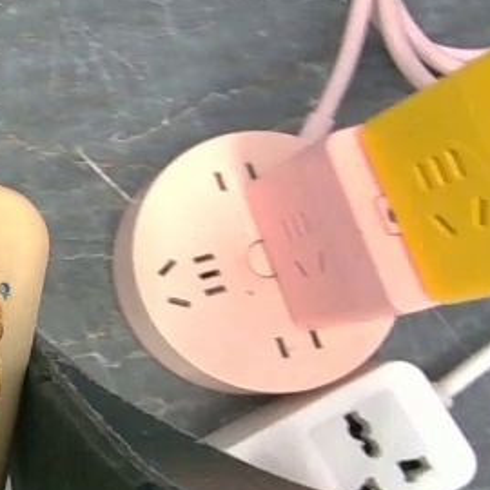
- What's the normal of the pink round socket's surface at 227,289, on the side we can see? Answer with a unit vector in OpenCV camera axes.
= x=0.37, y=-0.19, z=-0.91
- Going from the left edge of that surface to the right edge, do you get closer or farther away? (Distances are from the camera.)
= Farther away
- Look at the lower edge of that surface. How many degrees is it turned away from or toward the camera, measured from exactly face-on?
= 8 deg toward the camera
